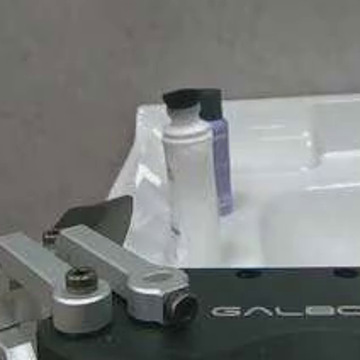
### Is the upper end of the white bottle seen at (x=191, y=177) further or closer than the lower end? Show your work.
Ends: upper (x=182, y=90); lower (x=201, y=267)
Axis, lower to upper (right, down, forward): x=-0.11, y=-0.95, z=-0.30
Result: Closer.

